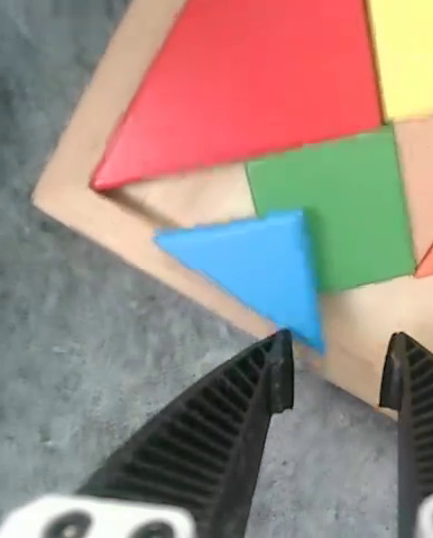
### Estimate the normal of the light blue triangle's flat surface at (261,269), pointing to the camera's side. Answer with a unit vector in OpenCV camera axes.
x=-0.12, y=0.24, z=-0.96

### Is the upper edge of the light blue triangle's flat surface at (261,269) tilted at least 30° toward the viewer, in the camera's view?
nope

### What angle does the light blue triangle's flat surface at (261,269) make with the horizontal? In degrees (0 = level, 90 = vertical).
0°

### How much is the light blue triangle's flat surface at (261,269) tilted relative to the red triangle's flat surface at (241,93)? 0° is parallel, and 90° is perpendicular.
1°

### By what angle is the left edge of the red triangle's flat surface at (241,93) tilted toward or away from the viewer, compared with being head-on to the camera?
4° away from the viewer

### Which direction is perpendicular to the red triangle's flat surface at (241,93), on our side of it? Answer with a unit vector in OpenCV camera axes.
x=-0.11, y=0.25, z=-0.96

